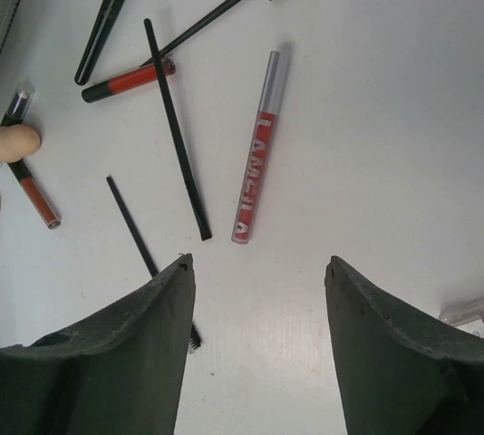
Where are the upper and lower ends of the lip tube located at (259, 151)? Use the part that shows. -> (282, 52) and (239, 243)
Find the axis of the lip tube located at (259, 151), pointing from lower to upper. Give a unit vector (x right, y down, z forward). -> x=0.21, y=-0.95, z=-0.23
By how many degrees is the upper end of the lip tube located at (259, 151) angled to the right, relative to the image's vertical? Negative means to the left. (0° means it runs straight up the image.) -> 13
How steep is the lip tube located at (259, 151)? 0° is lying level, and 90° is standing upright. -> 0 deg
